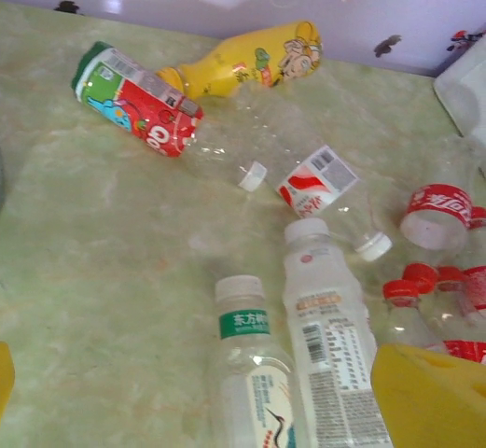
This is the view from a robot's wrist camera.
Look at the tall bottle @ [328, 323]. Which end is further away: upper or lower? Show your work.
Ends: upper [307, 218]; lower [352, 447]
Axis, lower to upper (right, down, forward): (-0.09, -0.88, 0.46)
Result: Upper.
